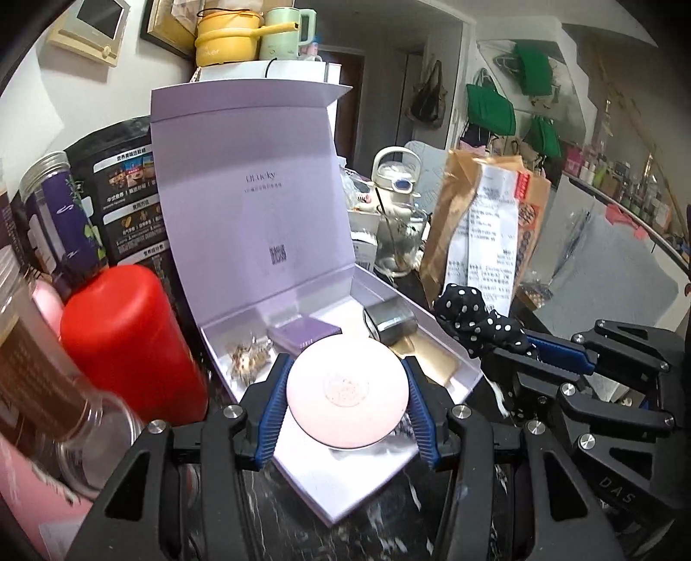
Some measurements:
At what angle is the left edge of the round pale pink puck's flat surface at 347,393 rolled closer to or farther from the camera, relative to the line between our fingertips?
Farther by 2 deg

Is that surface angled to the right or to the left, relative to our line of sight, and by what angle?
0 deg

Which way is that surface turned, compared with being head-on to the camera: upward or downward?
Up

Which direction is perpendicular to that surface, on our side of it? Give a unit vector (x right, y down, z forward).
x=-0.01, y=-0.65, z=-0.76

